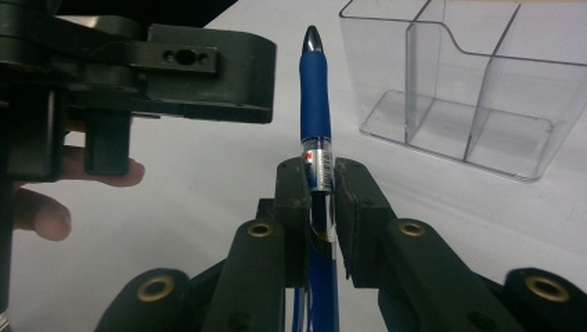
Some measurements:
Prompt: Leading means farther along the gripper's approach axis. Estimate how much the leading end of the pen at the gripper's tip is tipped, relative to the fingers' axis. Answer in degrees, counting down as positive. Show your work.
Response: Ends: upper x=311, y=26; lower x=324, y=331
Axis, lower to upper (right, down, forward): [-0.02, -0.98, 0.22]
Fingers: [-0.01, -0.31, 0.95]
Result: -59

